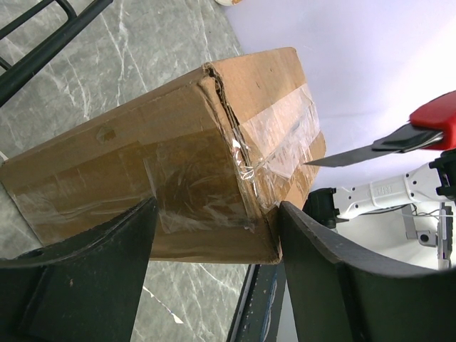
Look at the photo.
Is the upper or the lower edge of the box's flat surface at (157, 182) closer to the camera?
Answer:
the upper edge
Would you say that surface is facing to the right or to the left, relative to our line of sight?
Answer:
to the left
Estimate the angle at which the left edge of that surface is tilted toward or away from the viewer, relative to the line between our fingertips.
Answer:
25 degrees away from the viewer
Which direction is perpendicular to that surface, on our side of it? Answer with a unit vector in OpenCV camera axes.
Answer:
(-0.43, 0.41, -0.81)
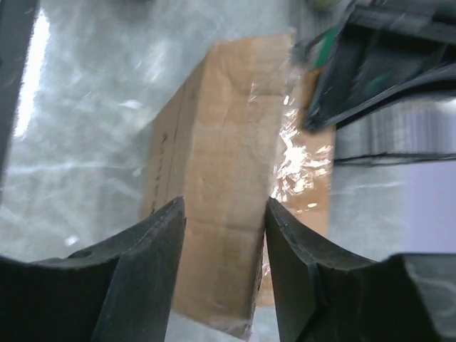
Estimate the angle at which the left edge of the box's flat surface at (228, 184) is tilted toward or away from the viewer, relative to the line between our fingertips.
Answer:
8 degrees away from the viewer
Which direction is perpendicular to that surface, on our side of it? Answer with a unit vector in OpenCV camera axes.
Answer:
(-0.17, -0.19, -0.97)
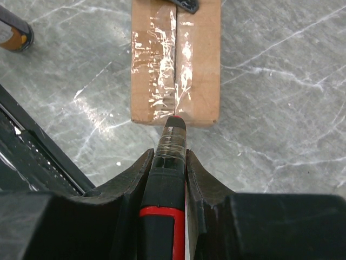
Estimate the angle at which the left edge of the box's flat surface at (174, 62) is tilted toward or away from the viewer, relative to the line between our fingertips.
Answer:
2 degrees toward the viewer
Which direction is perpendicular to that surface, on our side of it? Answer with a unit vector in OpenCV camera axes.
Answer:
(0.00, 0.01, -1.00)
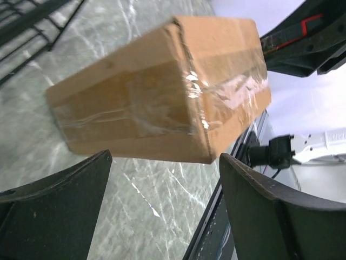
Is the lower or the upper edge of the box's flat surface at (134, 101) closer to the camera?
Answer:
the upper edge
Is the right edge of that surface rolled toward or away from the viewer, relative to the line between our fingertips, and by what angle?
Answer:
36 degrees toward the viewer
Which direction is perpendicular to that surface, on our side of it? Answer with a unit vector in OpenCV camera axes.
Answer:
(-0.60, 0.38, -0.70)
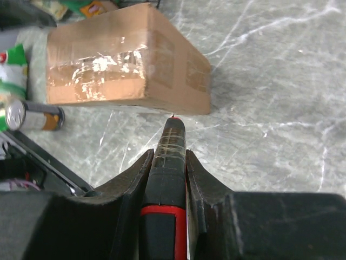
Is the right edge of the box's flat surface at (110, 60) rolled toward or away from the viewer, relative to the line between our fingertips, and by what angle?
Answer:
23 degrees toward the viewer
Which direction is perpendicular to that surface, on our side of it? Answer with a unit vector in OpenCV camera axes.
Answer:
(-0.43, -0.05, -0.90)
